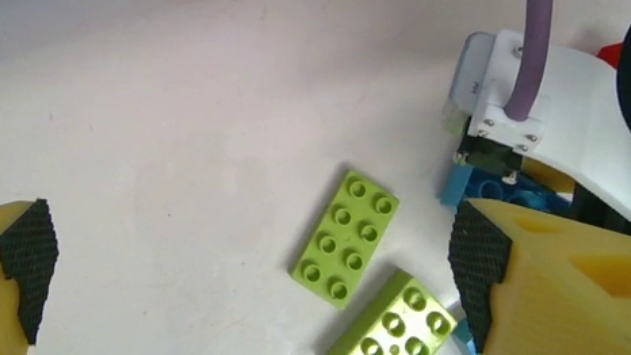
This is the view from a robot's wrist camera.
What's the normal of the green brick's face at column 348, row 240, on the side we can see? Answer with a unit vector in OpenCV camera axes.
[0.21, 0.06, -0.97]
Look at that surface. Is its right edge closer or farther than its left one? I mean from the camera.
farther
